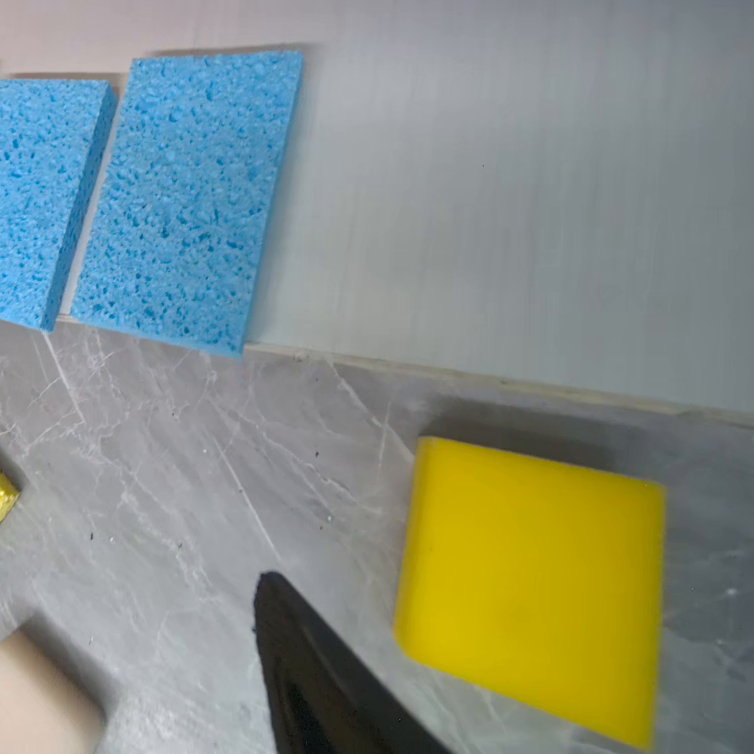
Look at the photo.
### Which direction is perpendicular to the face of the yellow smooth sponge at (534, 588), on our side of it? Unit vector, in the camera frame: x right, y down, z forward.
[0.14, -0.11, -0.98]

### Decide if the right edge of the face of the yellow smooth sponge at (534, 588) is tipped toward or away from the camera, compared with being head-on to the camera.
Away.

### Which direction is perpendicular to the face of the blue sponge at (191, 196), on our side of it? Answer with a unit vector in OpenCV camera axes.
[0.10, -0.10, -0.99]

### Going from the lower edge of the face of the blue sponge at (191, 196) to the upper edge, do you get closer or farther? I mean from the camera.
Farther.

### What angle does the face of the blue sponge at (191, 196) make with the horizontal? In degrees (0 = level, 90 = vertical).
3°.

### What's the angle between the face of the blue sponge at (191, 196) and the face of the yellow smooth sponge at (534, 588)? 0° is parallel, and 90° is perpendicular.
2°.

